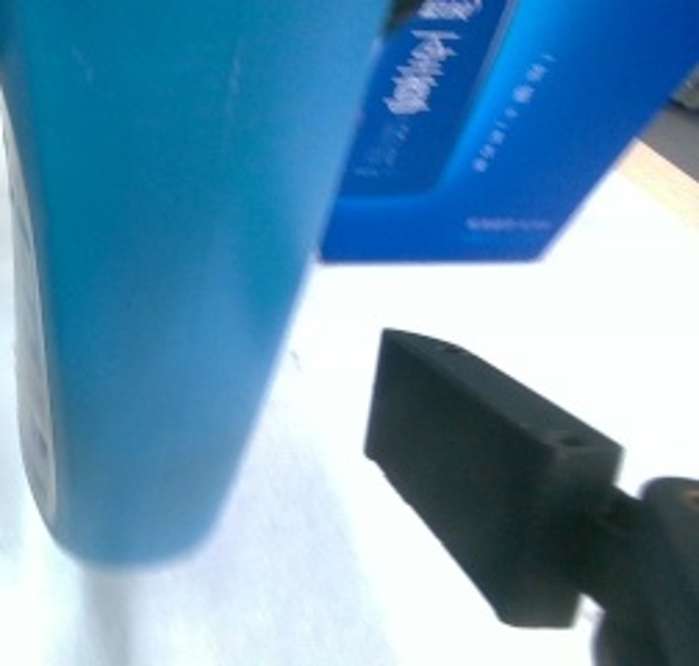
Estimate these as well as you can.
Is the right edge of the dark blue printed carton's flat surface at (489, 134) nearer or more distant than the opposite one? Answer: more distant
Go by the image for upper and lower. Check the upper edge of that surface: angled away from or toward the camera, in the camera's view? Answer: toward
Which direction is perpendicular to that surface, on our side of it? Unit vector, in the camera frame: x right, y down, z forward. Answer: [0.32, 0.75, -0.58]
